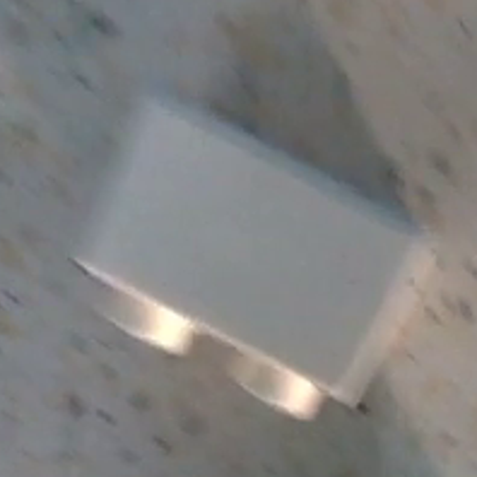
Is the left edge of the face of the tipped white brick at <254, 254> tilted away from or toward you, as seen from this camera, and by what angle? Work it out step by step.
Normal (right, down, forward): [-0.13, 0.02, -0.99]
Result: Away by 7 degrees.

